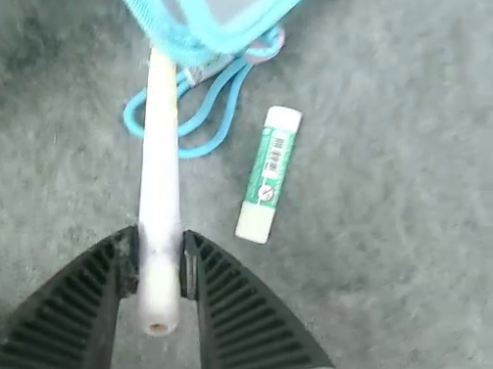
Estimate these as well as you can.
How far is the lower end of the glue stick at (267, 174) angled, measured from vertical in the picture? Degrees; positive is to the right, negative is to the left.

-16

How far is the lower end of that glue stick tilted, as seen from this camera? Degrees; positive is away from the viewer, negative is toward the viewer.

-4

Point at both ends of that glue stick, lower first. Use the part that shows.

(248, 240) and (287, 107)

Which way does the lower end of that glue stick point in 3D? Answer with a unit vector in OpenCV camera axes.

x=-0.28, y=0.96, z=-0.03

